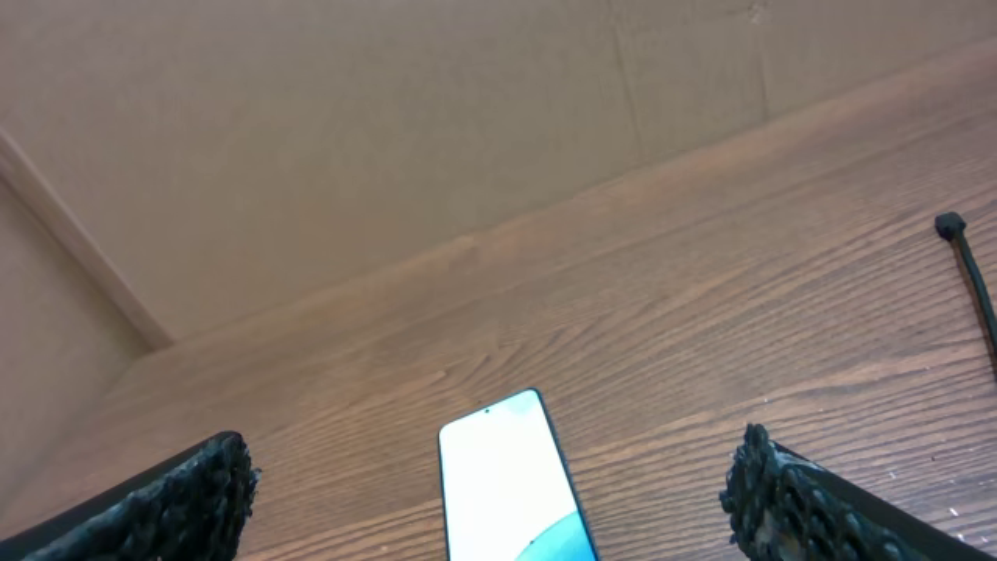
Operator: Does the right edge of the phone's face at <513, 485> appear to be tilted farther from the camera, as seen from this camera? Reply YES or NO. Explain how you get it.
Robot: Normal (right, down, forward): (-0.38, -0.79, -0.48)
Result: NO
